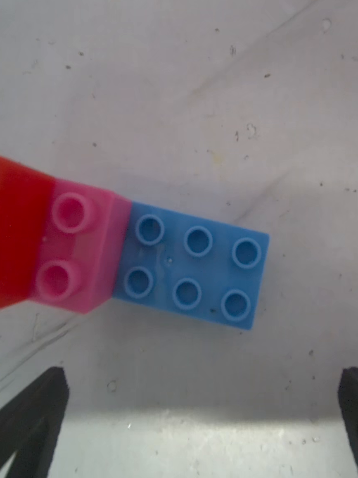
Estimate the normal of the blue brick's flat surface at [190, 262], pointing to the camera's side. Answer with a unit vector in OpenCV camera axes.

[-0.05, 0.02, -1.00]

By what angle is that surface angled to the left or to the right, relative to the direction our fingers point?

To the right by 3 degrees.

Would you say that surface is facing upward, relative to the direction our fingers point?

Yes.

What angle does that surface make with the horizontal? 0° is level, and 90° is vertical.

2 degrees.

